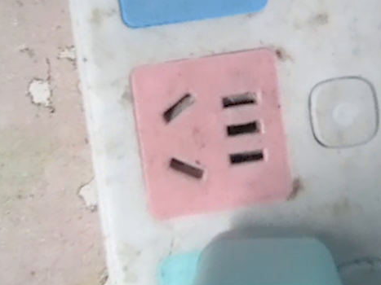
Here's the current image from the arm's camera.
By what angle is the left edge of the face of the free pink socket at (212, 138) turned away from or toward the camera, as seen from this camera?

0°

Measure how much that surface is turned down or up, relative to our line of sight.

6° down

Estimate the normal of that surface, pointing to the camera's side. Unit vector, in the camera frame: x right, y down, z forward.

x=-0.04, y=0.11, z=-0.99

